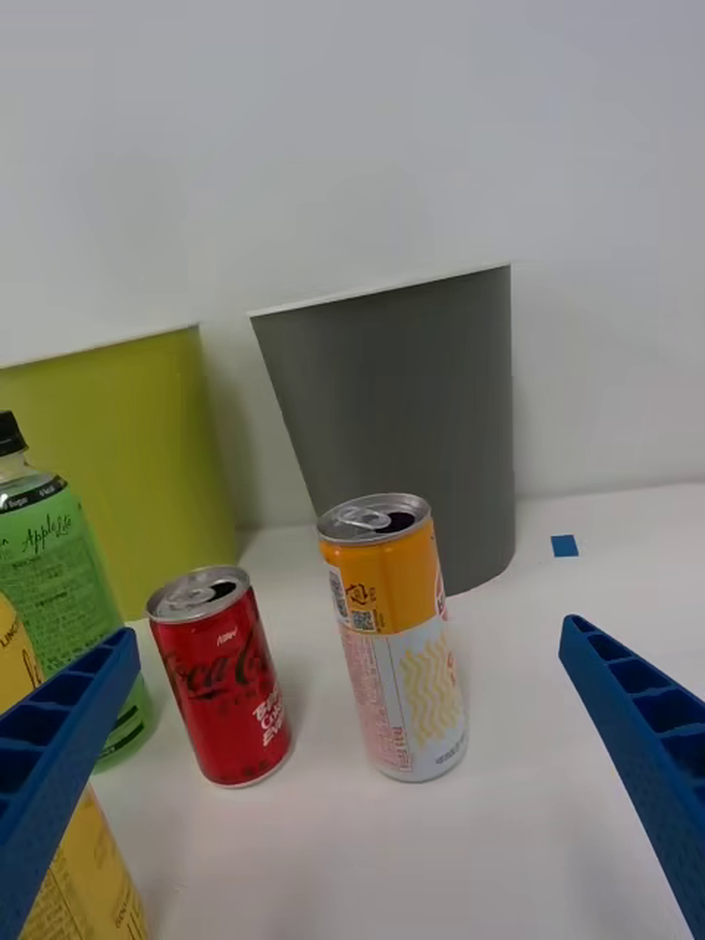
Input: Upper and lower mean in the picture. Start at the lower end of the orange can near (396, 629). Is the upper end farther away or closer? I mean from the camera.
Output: closer
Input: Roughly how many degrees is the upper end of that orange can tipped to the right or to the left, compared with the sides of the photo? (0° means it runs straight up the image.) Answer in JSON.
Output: {"direction": "left", "degrees": 10}
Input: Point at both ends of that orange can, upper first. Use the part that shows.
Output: (373, 495) and (422, 780)
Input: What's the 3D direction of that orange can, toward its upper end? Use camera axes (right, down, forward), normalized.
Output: x=-0.17, y=-0.94, z=-0.28
